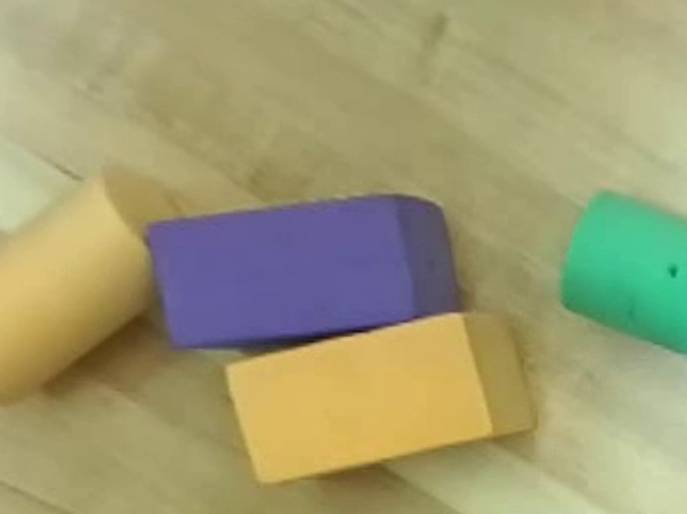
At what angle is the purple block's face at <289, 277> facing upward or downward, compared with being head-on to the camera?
5 deg up
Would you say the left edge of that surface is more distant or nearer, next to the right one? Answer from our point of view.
More distant
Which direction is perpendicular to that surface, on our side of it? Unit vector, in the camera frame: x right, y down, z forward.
x=-0.38, y=-0.09, z=-0.92
